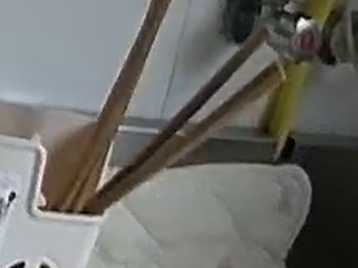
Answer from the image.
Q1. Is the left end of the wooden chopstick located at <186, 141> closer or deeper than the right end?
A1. deeper

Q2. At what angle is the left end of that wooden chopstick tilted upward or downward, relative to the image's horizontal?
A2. downward by 35°

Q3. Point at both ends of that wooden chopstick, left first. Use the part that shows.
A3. <86, 209> and <283, 69>

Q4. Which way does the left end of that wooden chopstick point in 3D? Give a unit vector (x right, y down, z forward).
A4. (-0.80, 0.53, 0.28)

